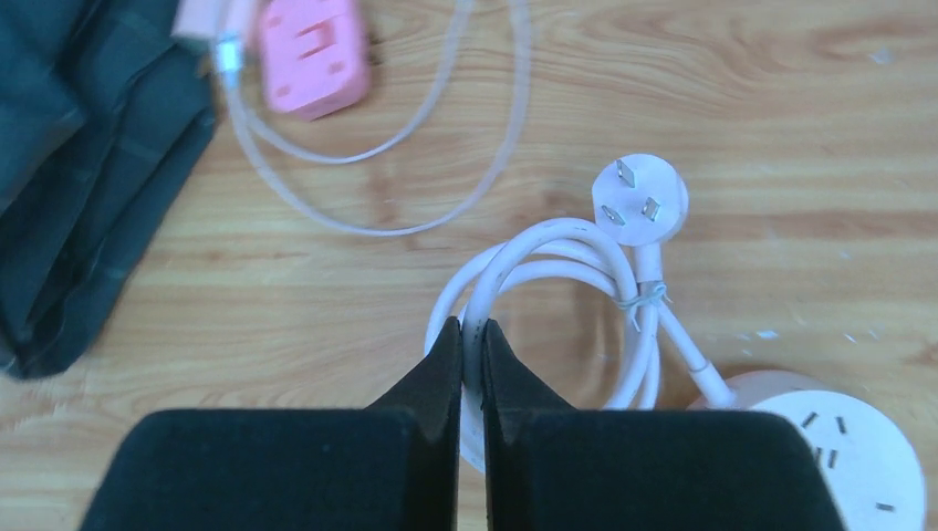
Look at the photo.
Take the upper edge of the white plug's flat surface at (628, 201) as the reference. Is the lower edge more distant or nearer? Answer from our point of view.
nearer
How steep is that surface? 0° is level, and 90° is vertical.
14°
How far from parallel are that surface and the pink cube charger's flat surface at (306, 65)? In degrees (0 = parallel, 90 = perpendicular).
11°
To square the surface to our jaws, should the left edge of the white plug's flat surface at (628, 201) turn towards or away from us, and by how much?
turn it towards us by 17°
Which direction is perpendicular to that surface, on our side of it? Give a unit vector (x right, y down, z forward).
(-0.31, -0.22, -0.92)
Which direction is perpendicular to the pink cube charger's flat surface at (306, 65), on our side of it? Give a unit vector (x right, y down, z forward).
(-0.34, -0.04, -0.94)
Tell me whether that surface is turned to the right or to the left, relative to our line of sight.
left
